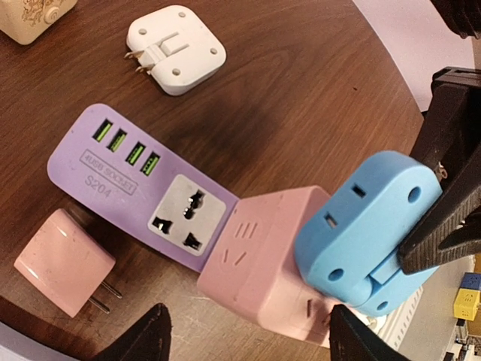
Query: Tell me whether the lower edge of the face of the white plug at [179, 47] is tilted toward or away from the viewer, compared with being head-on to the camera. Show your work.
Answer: Normal (right, down, forward): x=0.46, y=-0.11, z=-0.88
Result: toward
